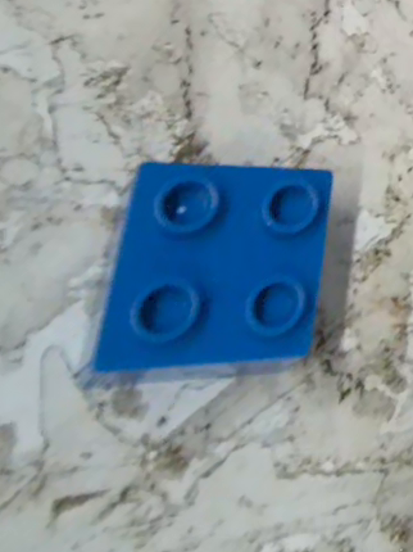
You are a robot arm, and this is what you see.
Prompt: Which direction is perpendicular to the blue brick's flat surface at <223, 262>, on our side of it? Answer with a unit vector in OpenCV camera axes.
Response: x=0.17, y=-0.15, z=-0.97

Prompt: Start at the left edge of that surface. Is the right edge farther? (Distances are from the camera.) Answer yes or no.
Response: yes

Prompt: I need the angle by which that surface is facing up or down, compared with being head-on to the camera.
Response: 10° up

